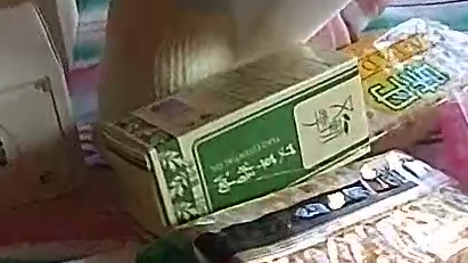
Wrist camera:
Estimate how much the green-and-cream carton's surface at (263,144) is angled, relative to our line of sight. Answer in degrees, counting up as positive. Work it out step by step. Normal (right, down, forward): [0.53, 0.03, -0.85]
Result: -3
